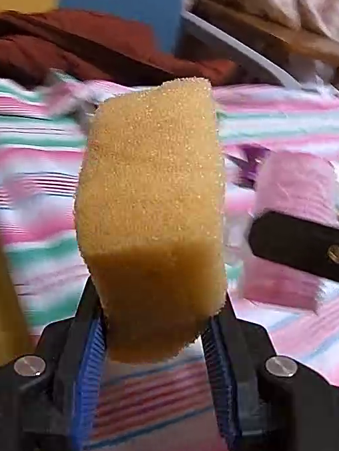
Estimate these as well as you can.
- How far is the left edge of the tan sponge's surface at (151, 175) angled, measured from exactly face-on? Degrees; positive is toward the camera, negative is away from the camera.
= -5
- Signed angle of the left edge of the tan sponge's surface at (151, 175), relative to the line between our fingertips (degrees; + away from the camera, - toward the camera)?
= 4
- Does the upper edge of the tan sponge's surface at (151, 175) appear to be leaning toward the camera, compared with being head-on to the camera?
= no
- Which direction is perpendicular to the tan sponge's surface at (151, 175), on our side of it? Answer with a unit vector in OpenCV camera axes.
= x=-0.03, y=-0.58, z=-0.81
